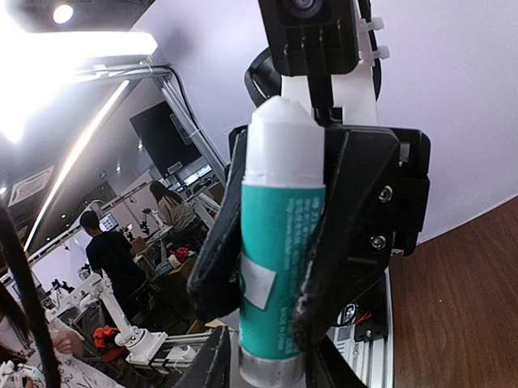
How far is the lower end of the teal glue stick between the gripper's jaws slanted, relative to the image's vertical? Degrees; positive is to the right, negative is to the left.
-6

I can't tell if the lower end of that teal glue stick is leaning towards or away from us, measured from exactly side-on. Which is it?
Away.

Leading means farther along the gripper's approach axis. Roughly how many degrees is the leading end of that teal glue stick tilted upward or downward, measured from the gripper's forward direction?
70 deg up.

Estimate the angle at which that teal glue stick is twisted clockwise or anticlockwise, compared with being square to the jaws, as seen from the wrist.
7 deg clockwise.

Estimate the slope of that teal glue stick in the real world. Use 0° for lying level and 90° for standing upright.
51 deg.

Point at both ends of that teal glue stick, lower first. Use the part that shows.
(260,386) and (289,97)

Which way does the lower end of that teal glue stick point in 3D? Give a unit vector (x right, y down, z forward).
[-0.09, 0.99, 0.08]

